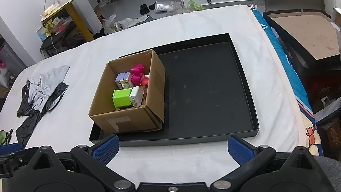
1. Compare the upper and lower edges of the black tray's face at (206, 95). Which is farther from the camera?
Upper
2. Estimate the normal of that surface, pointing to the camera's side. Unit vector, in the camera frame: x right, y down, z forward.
[-0.27, -0.58, -0.77]
